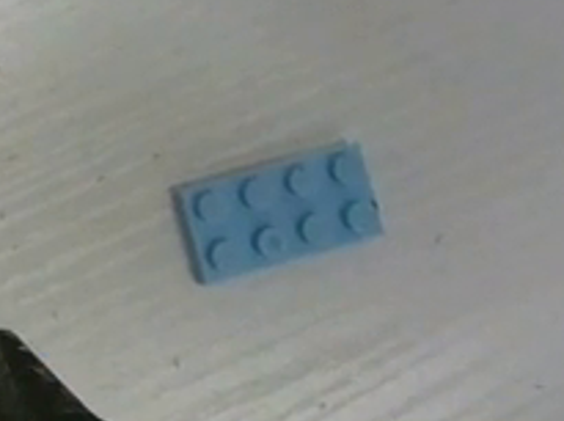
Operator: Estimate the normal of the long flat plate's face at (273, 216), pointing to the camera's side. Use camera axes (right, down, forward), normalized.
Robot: [0.44, 0.00, -0.90]
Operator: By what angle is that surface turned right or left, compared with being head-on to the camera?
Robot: right by 26 degrees
